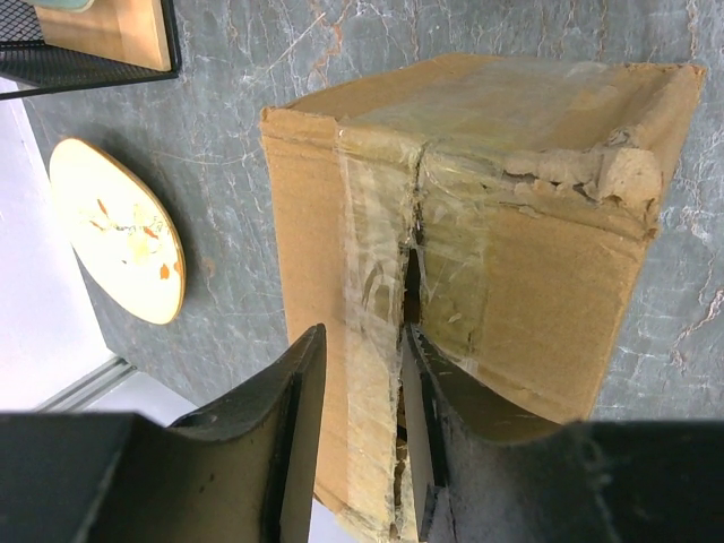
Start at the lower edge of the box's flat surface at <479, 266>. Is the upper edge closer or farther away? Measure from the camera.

Closer

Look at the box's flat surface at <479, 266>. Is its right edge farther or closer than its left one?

Closer

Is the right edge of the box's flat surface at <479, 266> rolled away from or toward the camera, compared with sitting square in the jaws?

Toward the camera

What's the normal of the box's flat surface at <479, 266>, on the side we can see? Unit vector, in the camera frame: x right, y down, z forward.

x=-0.55, y=0.42, z=-0.72

